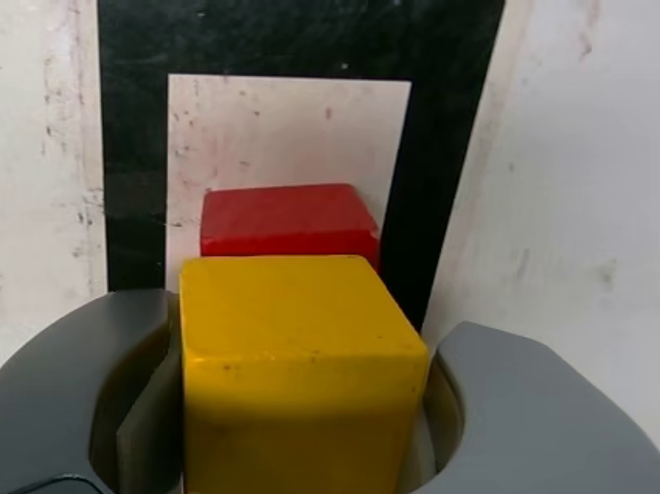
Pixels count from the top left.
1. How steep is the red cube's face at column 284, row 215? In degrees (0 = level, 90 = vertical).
88 degrees.
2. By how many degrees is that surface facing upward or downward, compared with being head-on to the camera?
Up by 71 degrees.
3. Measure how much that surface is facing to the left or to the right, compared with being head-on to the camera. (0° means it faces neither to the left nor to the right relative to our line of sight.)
Right by 2 degrees.
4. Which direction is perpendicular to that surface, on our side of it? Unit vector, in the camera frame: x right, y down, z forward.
(0.05, -0.93, -0.37)
